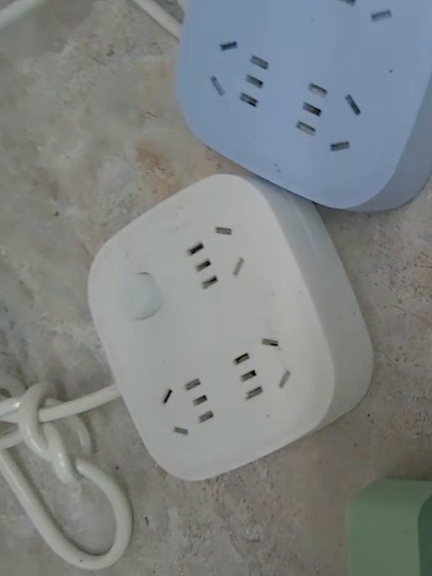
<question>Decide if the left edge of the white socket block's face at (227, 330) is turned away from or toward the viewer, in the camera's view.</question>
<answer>away from the viewer</answer>
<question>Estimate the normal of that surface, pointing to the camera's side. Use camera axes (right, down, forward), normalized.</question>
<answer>(-0.69, 0.10, -0.71)</answer>
